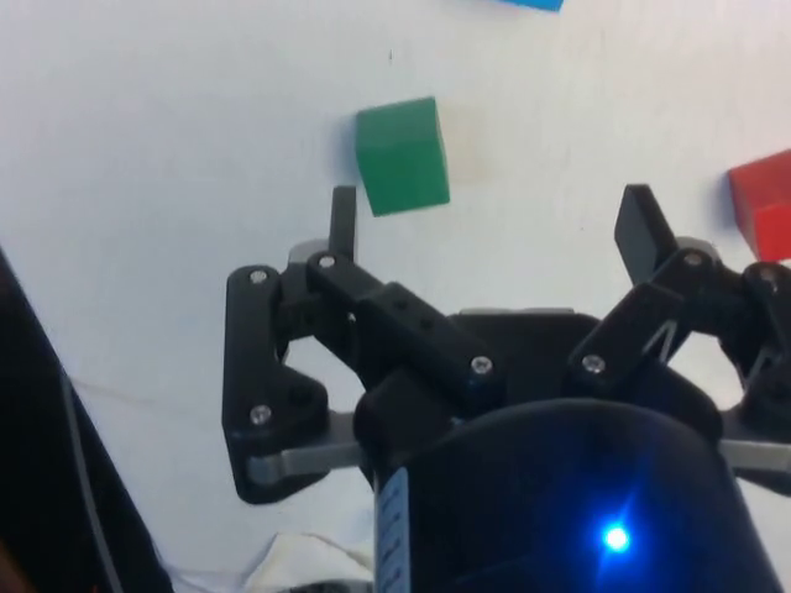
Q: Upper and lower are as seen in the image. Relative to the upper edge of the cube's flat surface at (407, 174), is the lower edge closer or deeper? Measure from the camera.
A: deeper
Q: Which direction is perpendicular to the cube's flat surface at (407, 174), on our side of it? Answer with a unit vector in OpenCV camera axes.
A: [-0.01, 0.64, -0.77]
